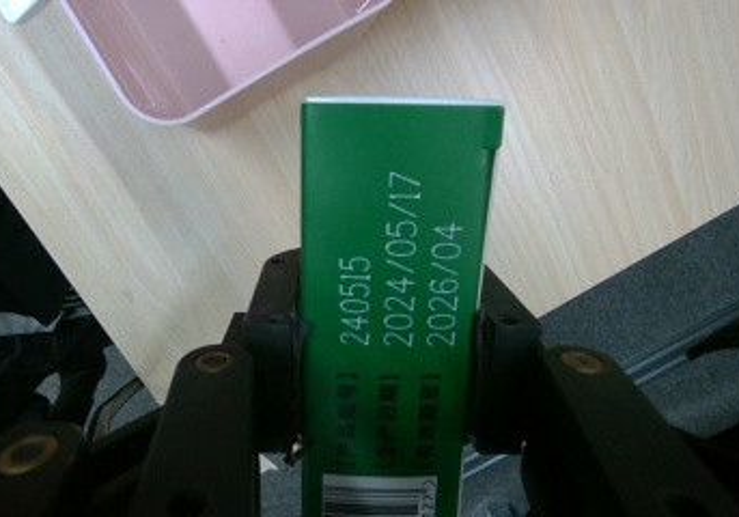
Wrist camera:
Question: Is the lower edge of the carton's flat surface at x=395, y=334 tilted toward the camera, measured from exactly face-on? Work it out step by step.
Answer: Normal (right, down, forward): x=0.07, y=0.23, z=-0.97
Result: no

